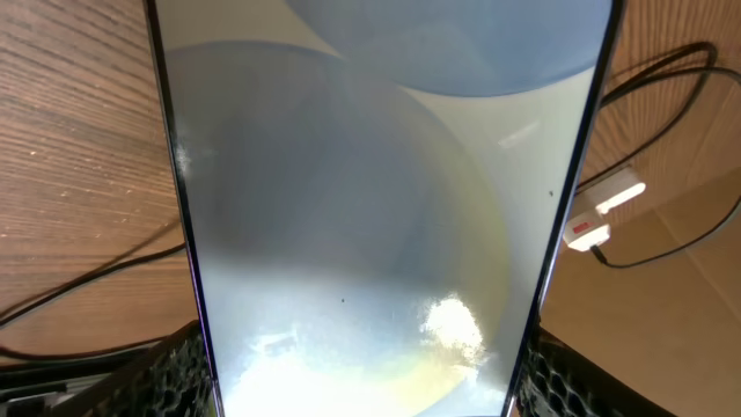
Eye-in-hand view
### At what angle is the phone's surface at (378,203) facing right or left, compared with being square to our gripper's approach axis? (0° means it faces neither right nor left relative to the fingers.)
2 degrees left

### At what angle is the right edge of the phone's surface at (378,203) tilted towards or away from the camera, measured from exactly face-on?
1 degree towards

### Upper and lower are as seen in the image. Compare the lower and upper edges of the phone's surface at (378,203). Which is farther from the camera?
lower

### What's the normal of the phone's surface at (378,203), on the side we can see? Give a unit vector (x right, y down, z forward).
[-0.04, 0.37, -0.93]

